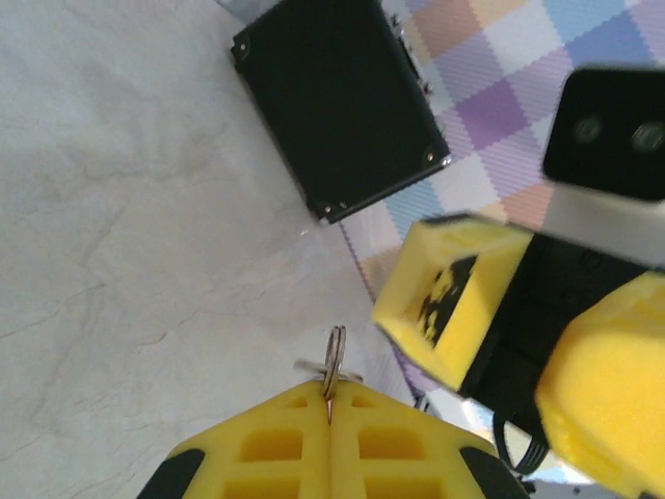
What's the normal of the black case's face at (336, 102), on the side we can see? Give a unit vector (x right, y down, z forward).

x=-0.29, y=0.30, z=-0.91

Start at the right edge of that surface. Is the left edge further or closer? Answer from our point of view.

Further

